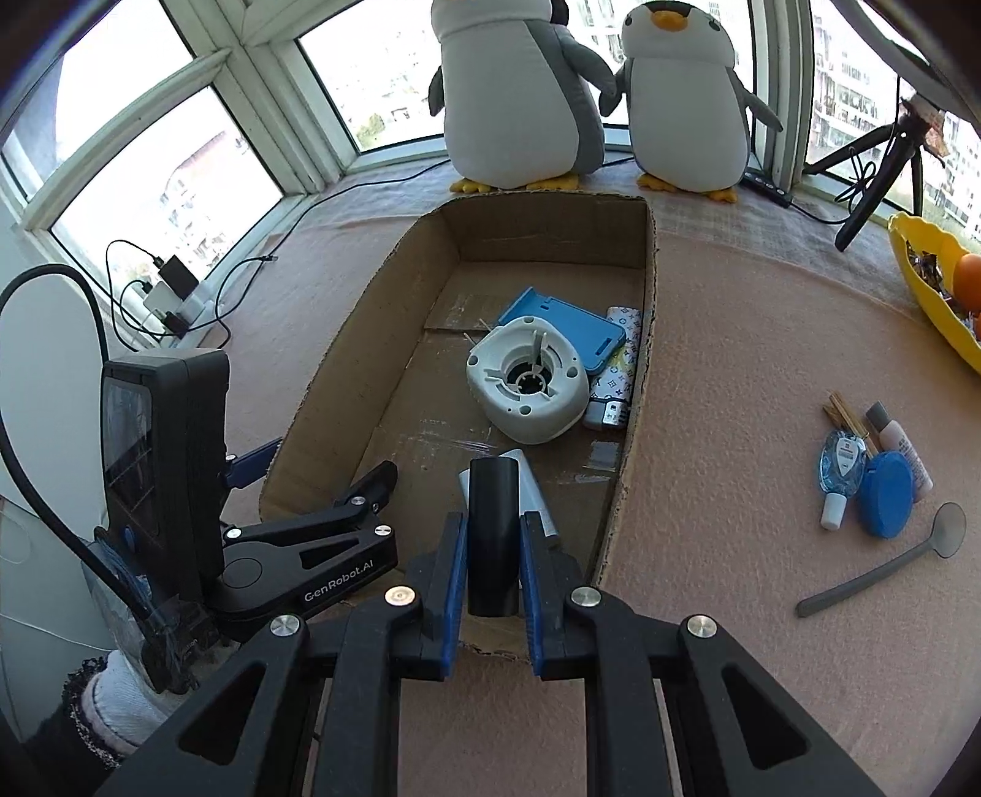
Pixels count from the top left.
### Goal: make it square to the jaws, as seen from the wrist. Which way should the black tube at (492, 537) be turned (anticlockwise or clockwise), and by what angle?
0 degrees.

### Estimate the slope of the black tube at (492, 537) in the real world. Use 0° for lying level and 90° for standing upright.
11 degrees.

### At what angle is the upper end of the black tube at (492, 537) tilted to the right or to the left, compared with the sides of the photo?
0 degrees.

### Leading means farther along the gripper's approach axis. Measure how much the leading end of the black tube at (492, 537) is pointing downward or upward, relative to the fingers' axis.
Upward by 59 degrees.

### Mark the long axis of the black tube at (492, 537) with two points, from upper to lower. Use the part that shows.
(493, 456) and (492, 616)

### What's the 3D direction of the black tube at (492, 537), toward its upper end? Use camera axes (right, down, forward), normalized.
x=0.01, y=-0.94, z=0.35

